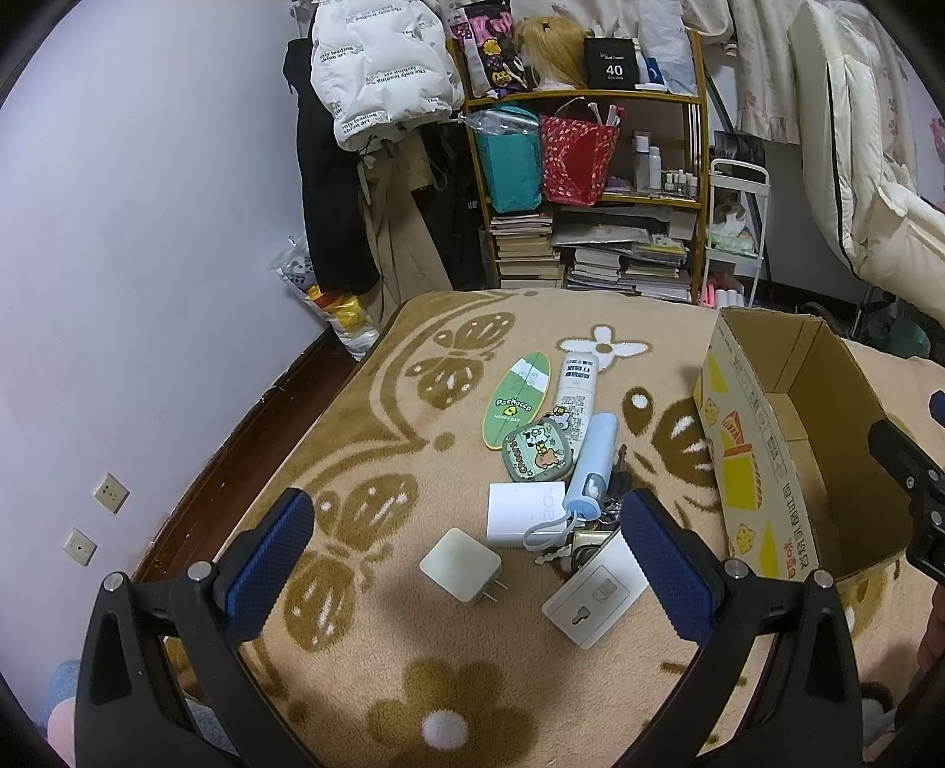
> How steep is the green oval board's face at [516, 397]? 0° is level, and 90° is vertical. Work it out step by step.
Normal (right, down, forward): [-0.21, -0.73, -0.65]
Up: [-0.17, -0.73, -0.67]
Result: 3°
